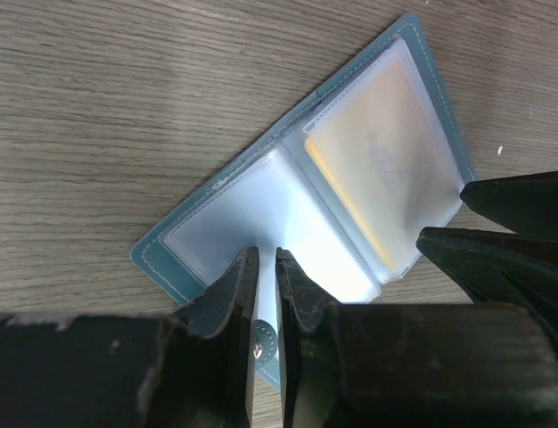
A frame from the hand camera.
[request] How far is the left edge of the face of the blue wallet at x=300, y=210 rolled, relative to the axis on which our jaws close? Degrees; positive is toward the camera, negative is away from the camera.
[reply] 16
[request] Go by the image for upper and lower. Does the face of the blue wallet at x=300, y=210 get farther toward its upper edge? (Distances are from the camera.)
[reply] No
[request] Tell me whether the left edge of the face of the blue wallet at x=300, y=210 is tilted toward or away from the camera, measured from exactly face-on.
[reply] Toward the camera
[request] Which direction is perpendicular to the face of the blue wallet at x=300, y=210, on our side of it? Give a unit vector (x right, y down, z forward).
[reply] [0.31, 0.26, -0.91]
